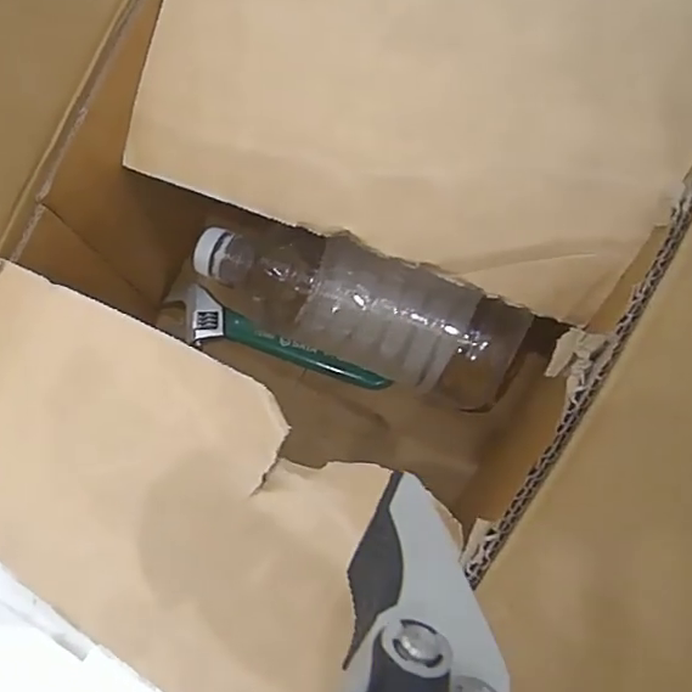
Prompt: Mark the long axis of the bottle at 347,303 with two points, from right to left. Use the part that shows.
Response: 514,373 and 197,242

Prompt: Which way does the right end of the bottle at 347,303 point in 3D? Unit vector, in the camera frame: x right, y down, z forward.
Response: [0.87, 0.43, -0.25]

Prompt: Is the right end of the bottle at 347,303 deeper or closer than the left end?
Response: Closer.

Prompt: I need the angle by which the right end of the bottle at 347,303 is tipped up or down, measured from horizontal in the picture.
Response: 22 degrees down.

